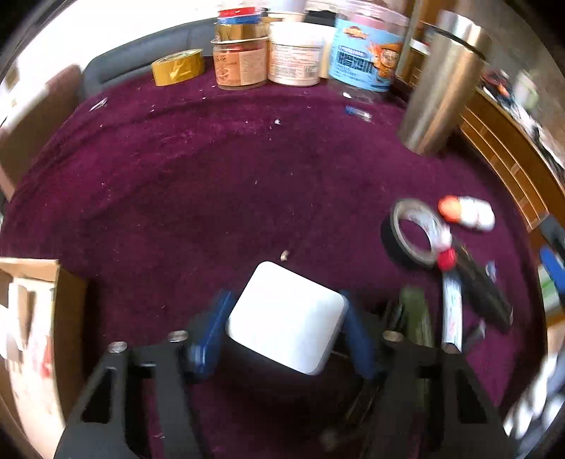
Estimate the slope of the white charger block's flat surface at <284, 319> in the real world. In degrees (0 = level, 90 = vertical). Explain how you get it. Normal (right, down, forward): (0.01, -0.47, -0.88)
Up: (0.06, -0.50, -0.86)
Result: 3 degrees
